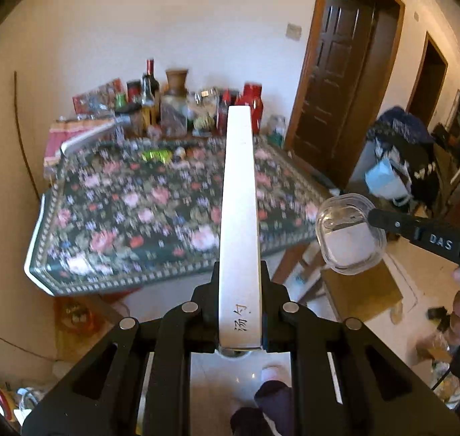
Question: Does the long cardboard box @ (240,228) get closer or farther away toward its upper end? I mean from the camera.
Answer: farther away

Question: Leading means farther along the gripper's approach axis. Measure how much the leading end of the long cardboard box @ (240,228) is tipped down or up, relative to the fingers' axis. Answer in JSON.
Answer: {"direction": "up", "degrees": 47}

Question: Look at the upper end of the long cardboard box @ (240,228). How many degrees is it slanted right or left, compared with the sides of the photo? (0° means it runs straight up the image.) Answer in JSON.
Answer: {"direction": "none", "degrees": 0}

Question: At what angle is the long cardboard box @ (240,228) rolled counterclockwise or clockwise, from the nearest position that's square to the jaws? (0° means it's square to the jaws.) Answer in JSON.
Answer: {"direction": "none", "degrees": 0}

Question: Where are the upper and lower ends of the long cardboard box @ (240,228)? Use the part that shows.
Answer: (241,105) and (239,351)

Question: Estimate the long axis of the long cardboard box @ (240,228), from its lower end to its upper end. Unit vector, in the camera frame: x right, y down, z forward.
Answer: [0.03, -0.89, 0.45]

